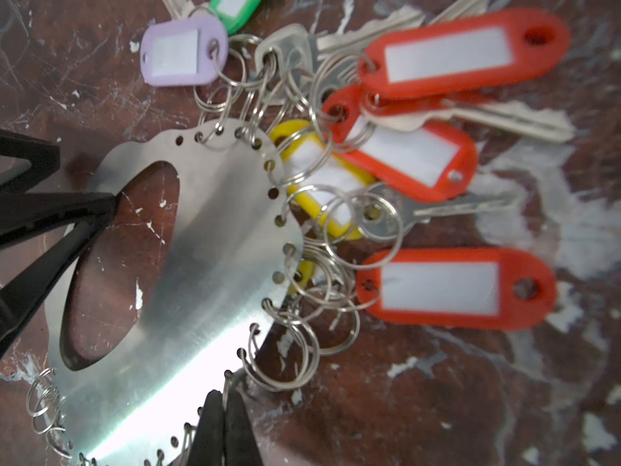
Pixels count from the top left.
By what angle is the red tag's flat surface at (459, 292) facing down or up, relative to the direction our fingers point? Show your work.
Normal (right, down, forward): x=-0.11, y=-0.04, z=-0.99
Fingers: x=-0.29, y=-0.41, z=0.86
Result: 27 deg up
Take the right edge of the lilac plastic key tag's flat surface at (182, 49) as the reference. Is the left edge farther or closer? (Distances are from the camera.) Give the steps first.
Normal (right, down, forward): x=-0.14, y=-0.01, z=-0.99
Result: farther
